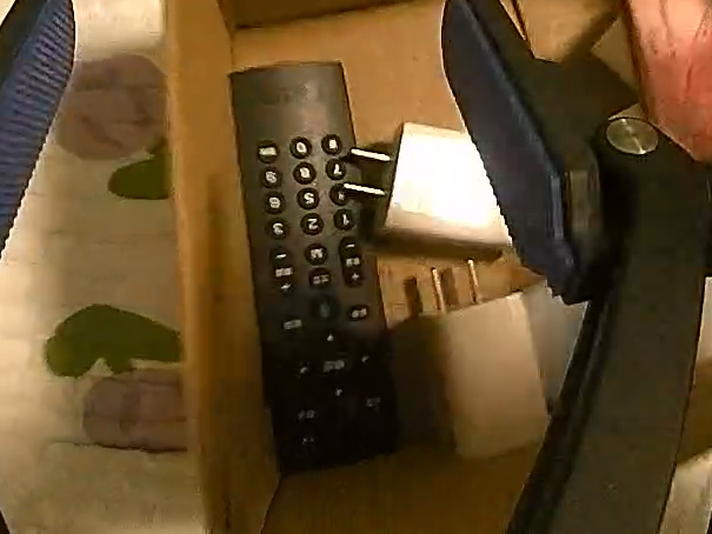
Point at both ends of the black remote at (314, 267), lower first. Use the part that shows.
(344, 467) and (283, 62)
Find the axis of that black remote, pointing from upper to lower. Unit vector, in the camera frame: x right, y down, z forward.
(0.17, 0.99, -0.03)
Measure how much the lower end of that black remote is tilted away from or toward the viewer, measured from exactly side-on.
2 degrees toward the viewer.
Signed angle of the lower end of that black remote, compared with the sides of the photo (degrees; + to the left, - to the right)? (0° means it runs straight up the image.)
-9
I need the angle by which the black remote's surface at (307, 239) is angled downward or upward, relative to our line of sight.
4 degrees upward.
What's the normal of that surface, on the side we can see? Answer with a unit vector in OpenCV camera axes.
(0.03, -0.03, -1.00)
